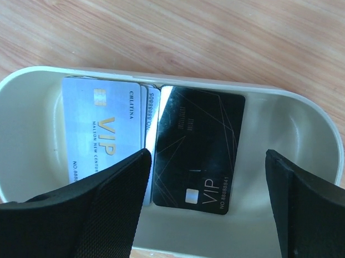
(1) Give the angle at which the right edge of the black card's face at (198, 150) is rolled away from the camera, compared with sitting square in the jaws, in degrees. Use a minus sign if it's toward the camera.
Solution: -4
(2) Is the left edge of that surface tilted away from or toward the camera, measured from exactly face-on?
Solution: away from the camera
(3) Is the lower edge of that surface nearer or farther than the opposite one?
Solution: farther
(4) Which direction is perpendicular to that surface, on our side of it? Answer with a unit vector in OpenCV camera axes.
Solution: (-0.25, 0.24, -0.94)
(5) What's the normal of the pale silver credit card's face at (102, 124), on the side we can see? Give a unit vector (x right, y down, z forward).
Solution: (-0.28, 0.22, -0.93)
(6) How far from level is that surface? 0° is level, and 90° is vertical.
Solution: 2 degrees
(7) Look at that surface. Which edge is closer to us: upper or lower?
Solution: the upper edge
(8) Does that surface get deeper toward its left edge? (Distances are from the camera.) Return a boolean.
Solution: true
